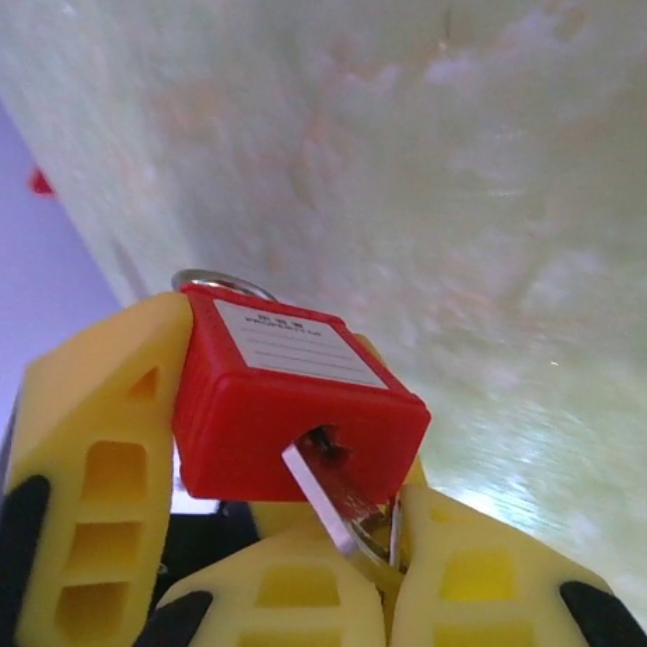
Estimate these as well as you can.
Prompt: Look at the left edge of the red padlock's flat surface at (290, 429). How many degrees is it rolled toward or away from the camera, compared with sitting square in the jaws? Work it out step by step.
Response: Normal (right, down, forward): (0.26, 0.40, -0.88)
Line between the fingertips: (0.99, -0.02, -0.10)
Result: 20 degrees toward.

